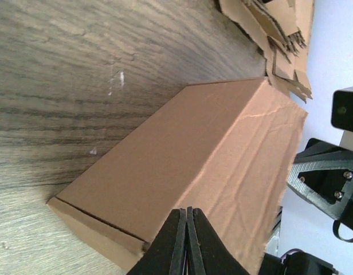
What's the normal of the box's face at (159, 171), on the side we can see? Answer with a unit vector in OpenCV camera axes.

(-0.32, -0.82, -0.48)

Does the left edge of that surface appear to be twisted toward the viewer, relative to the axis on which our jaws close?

No

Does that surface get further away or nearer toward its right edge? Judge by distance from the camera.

Nearer

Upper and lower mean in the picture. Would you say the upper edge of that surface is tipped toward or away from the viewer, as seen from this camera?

Away from the viewer

